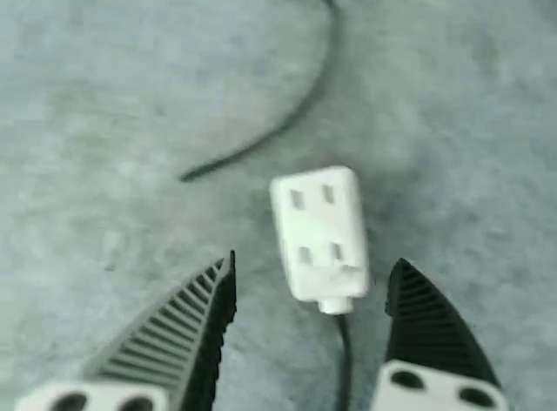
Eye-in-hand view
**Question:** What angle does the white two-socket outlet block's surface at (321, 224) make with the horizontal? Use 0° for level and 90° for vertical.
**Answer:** 2 degrees

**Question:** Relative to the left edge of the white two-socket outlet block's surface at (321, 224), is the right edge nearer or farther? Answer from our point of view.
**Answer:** Nearer

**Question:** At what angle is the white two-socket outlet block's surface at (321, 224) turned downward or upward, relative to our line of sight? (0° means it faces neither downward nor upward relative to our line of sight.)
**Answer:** Up by 4 degrees

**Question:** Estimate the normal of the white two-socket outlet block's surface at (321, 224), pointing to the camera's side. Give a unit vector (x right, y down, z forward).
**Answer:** x=-0.28, y=-0.12, z=-0.95

